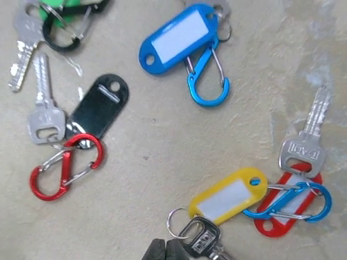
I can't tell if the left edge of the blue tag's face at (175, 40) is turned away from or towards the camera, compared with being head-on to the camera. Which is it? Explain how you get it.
Normal (right, down, forward): x=-0.29, y=-0.10, z=-0.95
Result: away from the camera

